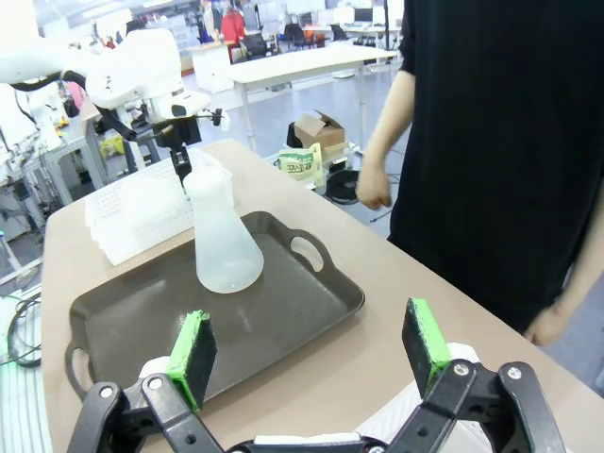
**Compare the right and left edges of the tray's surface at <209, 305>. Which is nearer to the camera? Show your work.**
Normal (right, down, forward): (-0.11, -0.79, -0.60)
Result: Right.

